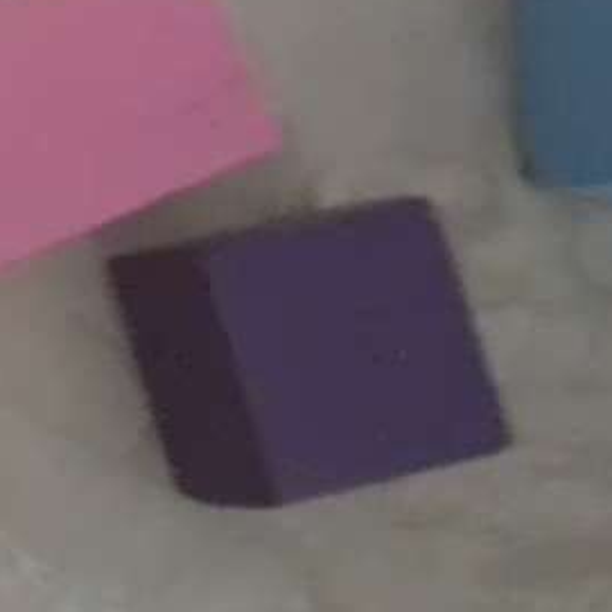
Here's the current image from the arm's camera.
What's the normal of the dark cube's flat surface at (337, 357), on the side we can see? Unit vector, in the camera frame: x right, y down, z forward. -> [0.66, -0.07, -0.75]
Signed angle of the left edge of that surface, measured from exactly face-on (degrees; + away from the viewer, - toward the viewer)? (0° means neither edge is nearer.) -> -42
